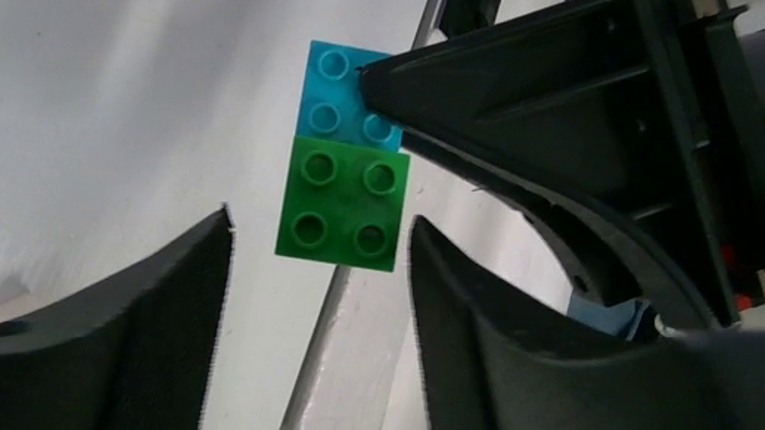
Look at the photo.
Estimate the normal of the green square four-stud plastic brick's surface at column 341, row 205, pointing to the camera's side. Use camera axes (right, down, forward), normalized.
[0.11, -0.01, -0.99]
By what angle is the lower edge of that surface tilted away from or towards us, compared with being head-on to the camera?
1° towards
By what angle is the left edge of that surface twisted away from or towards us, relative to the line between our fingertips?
3° towards
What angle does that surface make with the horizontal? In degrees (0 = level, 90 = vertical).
51°
